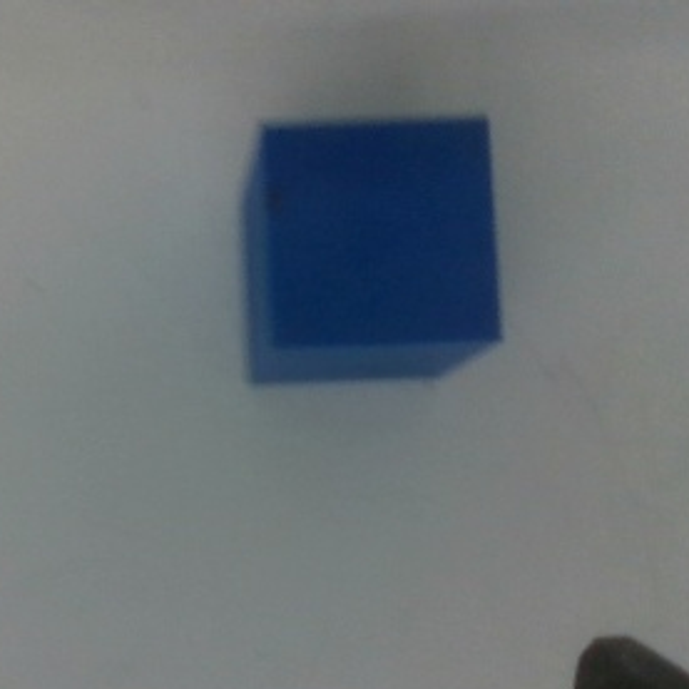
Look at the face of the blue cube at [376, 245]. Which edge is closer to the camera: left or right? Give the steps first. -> Normal (right, down, forward): [0.15, -0.23, -0.96]
Result: The left edge
